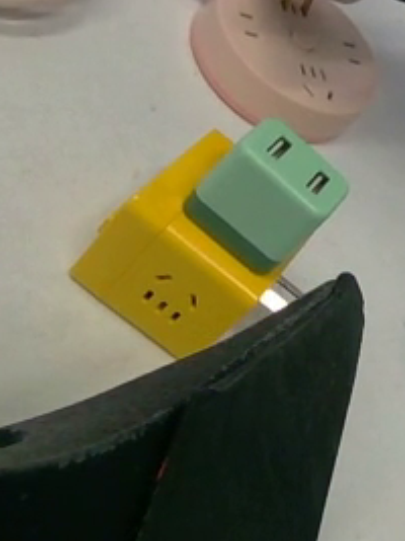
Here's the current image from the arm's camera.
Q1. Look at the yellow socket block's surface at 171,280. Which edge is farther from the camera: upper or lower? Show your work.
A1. Normal (right, down, forward): x=-0.49, y=0.59, z=-0.64
Result: Lower

